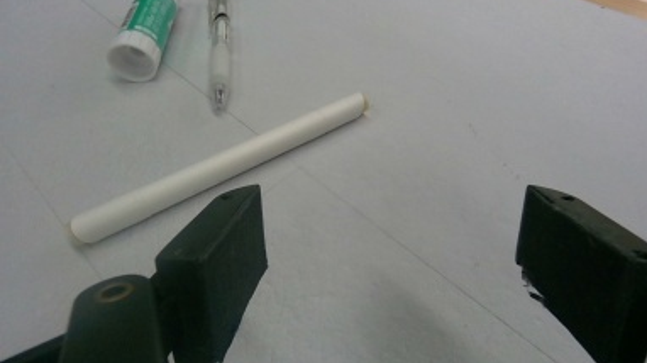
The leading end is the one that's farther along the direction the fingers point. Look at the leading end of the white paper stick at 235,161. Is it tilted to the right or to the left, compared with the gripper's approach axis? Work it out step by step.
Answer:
Ends: right 366,101; left 74,236
Axis, left to right (right, down, forward): [0.83, -0.45, 0.33]
Fingers: [0.09, -0.29, 0.95]
Result: To the right
